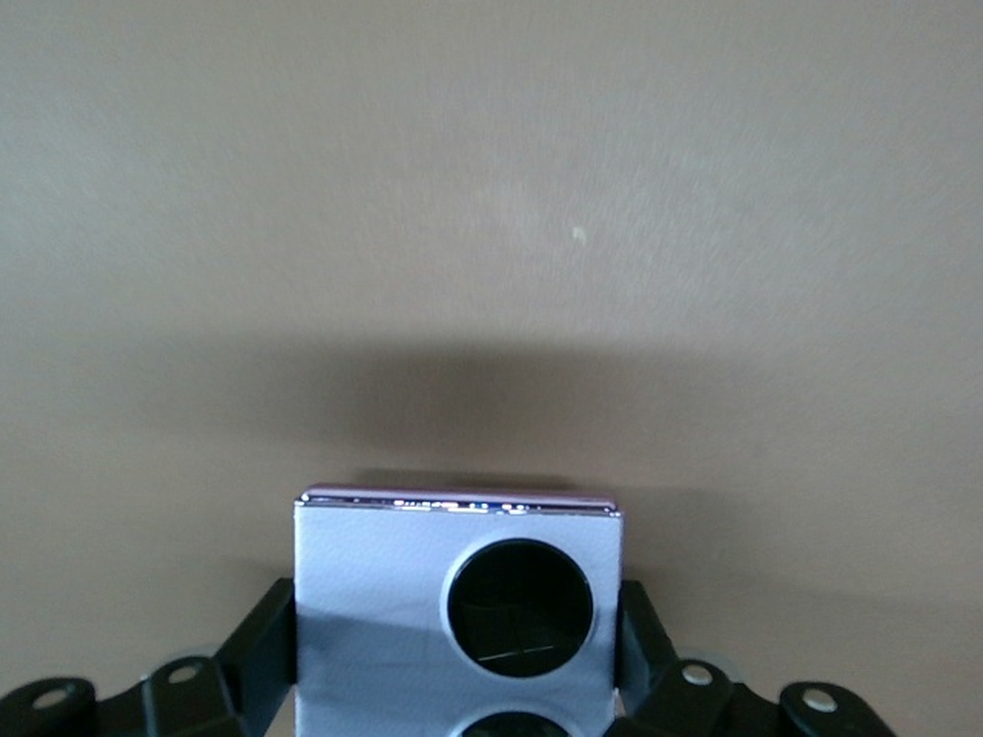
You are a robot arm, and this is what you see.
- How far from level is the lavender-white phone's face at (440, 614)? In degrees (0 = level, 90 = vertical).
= 4 degrees
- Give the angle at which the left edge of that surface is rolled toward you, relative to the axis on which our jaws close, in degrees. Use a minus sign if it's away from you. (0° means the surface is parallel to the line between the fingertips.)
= -5
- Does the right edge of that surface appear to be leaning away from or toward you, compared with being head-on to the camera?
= Toward
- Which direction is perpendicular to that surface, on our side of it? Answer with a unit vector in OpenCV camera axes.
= [-0.10, 0.04, -0.99]
